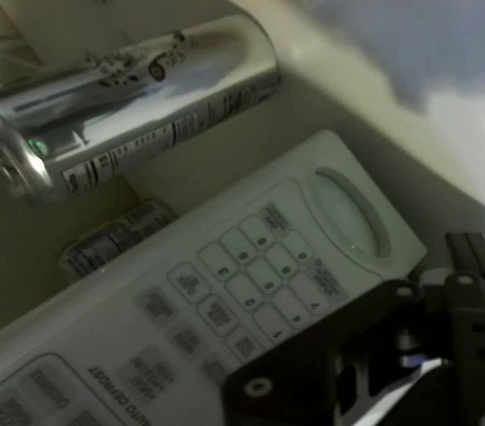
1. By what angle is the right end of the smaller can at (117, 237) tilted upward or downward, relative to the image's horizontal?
32° upward
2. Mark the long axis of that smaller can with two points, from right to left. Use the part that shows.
(168, 205) and (60, 272)
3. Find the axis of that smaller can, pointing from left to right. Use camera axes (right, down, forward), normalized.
(0.76, -0.56, 0.34)
